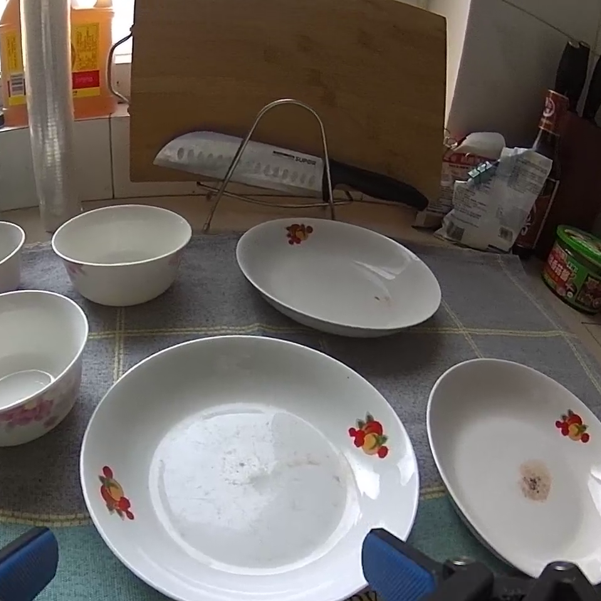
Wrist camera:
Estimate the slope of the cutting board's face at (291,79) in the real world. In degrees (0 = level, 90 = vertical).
72 degrees
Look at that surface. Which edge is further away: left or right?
right
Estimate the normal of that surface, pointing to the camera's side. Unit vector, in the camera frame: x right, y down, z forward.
(0.29, 0.28, -0.91)
